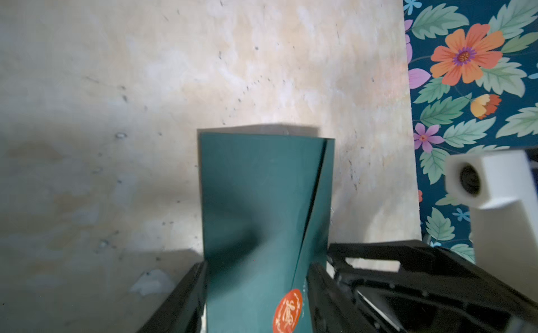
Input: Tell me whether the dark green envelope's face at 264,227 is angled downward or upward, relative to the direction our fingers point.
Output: upward
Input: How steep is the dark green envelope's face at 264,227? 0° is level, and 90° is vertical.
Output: 3 deg
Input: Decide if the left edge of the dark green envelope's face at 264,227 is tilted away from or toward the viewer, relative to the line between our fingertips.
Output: toward the viewer
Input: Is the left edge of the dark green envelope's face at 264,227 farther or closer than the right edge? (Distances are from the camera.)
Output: closer
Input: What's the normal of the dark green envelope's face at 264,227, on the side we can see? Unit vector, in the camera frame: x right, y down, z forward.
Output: x=0.62, y=-0.01, z=-0.79
